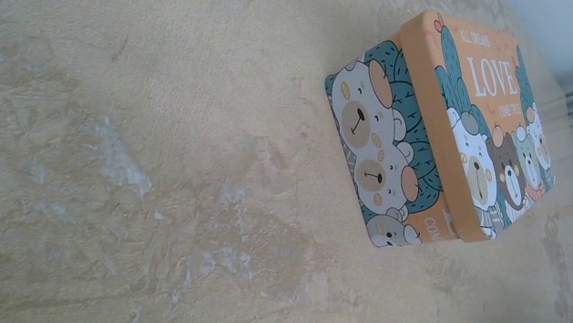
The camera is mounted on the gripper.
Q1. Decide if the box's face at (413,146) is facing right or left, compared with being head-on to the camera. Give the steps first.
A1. Normal (right, down, forward): [-0.74, 0.15, -0.66]
Result: left

